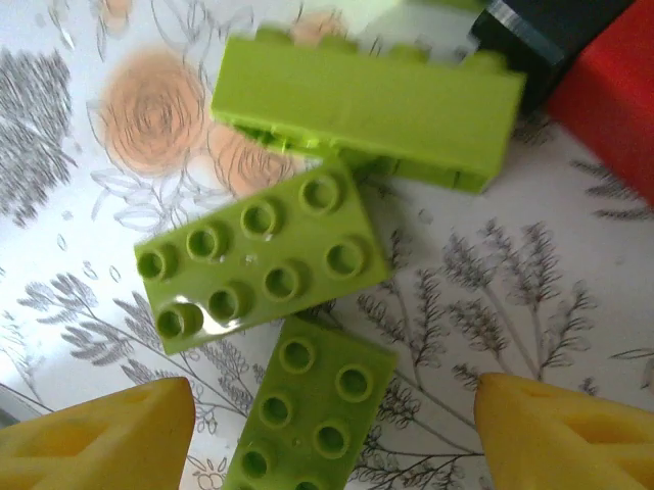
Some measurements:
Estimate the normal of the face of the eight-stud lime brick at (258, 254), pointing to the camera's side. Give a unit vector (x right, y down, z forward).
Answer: x=-0.25, y=-0.02, z=-0.97
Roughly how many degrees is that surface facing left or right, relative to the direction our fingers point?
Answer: Left by 15°.
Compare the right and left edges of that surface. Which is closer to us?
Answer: The right edge.
